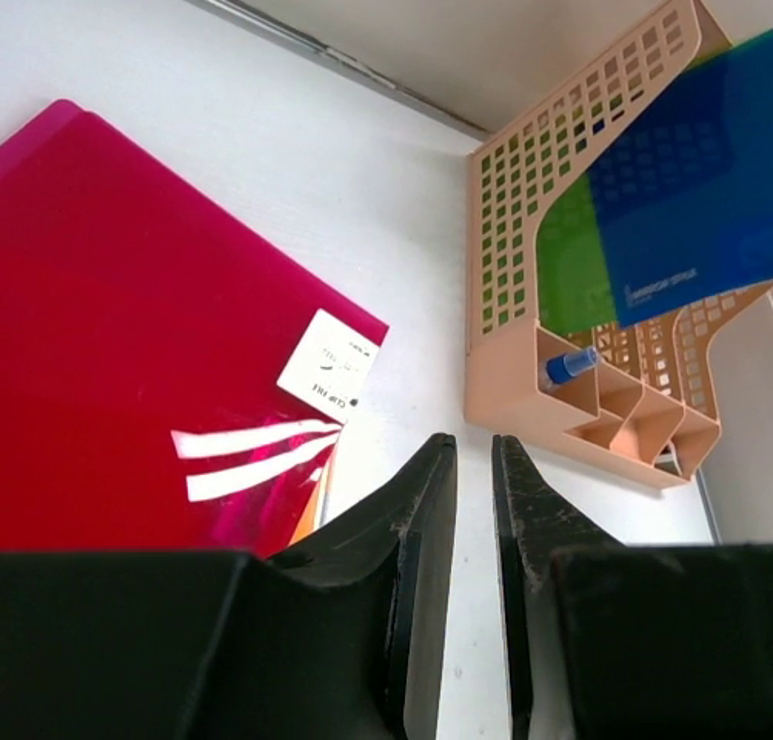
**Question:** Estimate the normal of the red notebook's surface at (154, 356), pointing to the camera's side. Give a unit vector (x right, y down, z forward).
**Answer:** [0.52, -0.33, -0.79]

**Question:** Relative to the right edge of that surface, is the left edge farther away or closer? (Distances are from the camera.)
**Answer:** closer

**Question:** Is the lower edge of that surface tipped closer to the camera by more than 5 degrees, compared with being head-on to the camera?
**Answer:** yep

